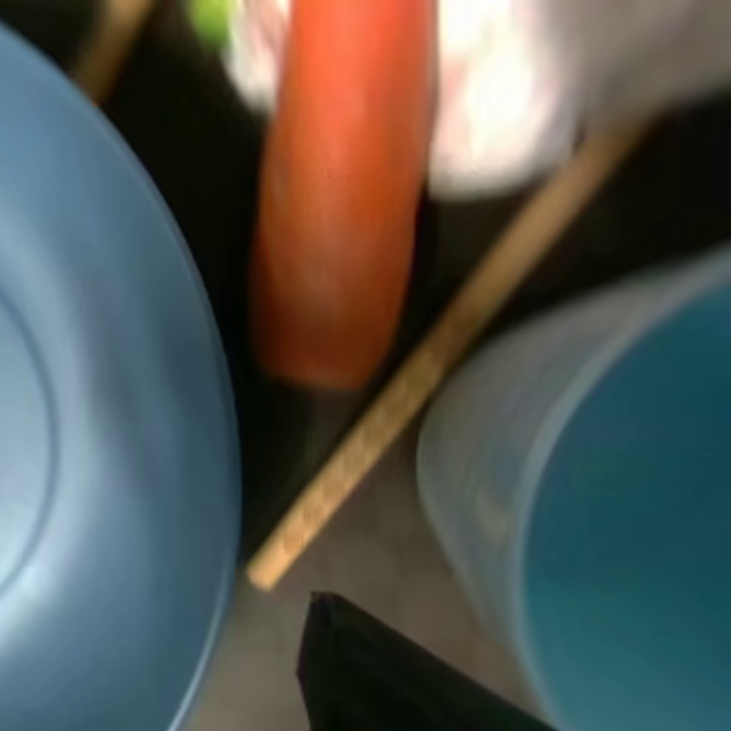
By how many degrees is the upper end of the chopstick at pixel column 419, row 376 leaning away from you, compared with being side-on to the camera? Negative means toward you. -2
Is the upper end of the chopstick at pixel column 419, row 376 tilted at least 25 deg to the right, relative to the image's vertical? Yes.
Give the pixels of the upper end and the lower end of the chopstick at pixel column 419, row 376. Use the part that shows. column 628, row 112 and column 254, row 586
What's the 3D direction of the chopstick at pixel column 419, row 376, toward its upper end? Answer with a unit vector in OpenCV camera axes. [0.56, -0.83, -0.05]
